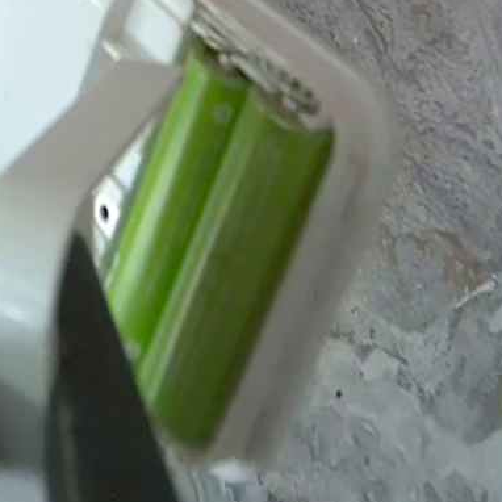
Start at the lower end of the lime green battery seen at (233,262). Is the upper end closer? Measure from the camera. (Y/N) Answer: Y
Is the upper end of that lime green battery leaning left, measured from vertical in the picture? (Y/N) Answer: N
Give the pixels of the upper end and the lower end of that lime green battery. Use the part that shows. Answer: (290,106) and (169,434)
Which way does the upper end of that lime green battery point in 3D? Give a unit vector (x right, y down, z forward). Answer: (0.37, -0.79, -0.49)
